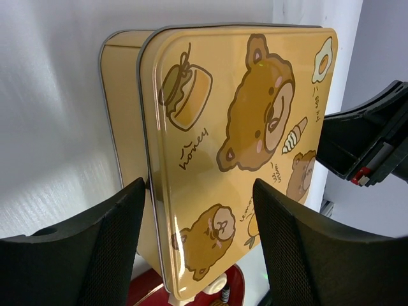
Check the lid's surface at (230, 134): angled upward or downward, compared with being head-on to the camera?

down

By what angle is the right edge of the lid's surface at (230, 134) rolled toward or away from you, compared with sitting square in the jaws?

away by 41 degrees

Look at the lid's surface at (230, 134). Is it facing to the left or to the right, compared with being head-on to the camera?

right

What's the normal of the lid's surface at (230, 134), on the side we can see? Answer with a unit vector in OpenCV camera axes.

[0.66, 0.32, -0.68]

